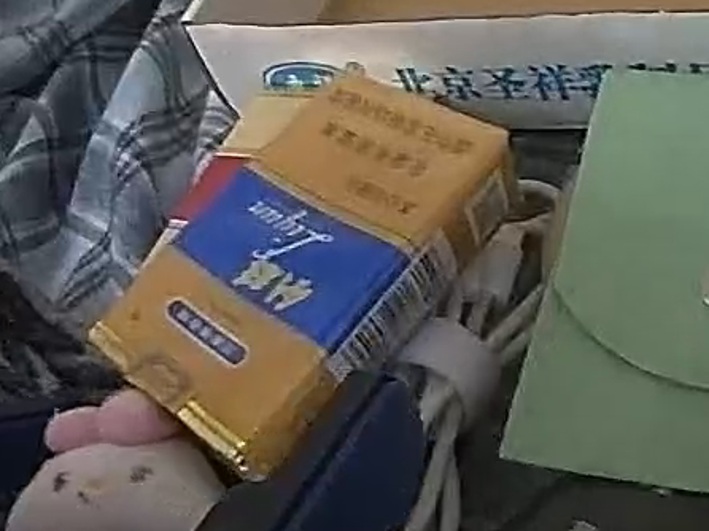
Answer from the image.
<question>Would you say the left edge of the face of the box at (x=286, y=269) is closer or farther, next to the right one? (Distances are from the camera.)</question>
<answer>Farther</answer>
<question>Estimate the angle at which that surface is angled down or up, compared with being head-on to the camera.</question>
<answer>41 deg up</answer>
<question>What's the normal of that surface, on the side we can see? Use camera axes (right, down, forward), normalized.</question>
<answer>x=-0.33, y=-0.61, z=-0.72</answer>
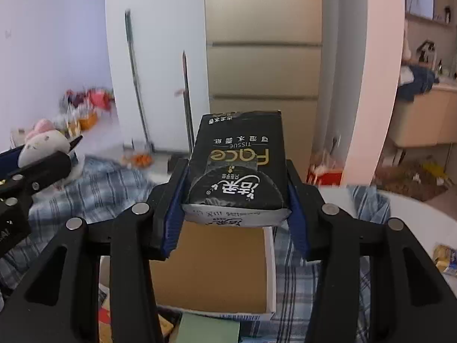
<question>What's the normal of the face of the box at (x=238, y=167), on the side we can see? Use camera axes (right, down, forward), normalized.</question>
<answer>x=-0.13, y=-0.56, z=-0.82</answer>
